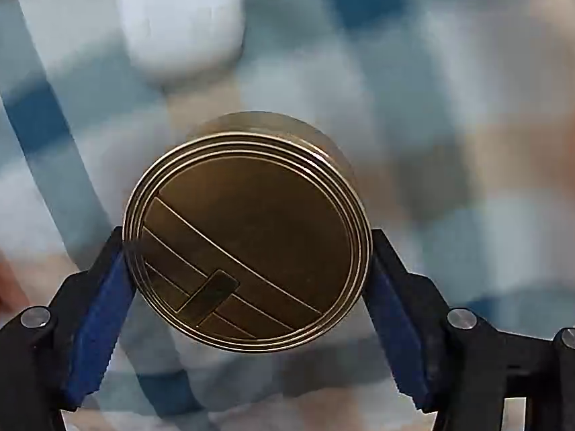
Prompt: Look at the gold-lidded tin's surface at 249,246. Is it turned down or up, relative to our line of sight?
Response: Down.

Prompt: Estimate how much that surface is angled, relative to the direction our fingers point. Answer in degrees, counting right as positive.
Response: -6

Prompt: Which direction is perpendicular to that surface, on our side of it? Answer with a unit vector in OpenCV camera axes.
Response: x=-0.01, y=0.37, z=-0.93

